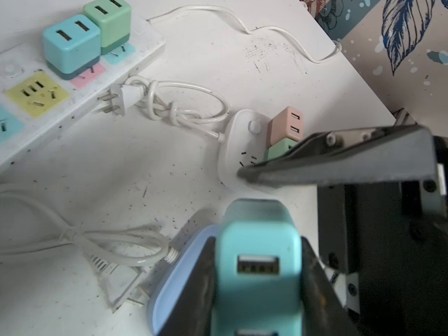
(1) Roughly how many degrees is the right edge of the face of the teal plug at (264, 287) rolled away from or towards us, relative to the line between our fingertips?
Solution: Away by 1 deg
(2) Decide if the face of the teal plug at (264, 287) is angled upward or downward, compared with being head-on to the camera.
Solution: Down
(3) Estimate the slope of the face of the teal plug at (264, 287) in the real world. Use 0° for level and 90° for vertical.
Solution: 37 deg
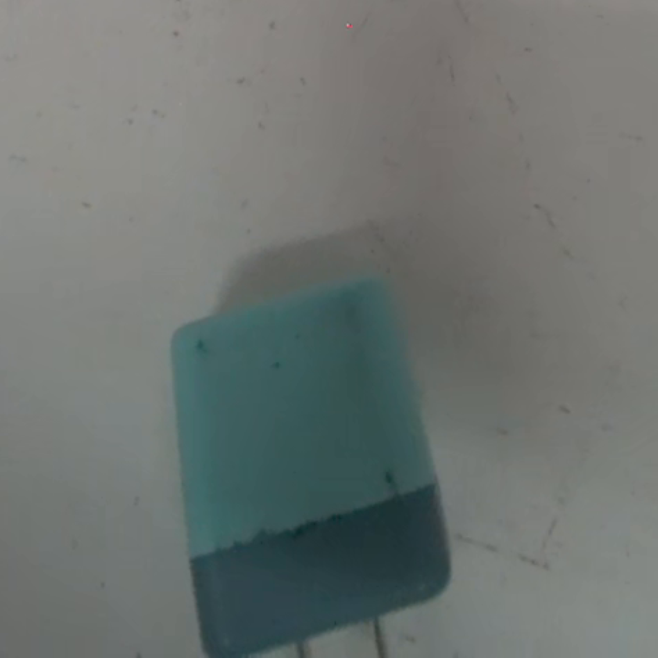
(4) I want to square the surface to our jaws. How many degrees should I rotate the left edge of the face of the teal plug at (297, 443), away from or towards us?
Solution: Turn it towards us by 6 deg
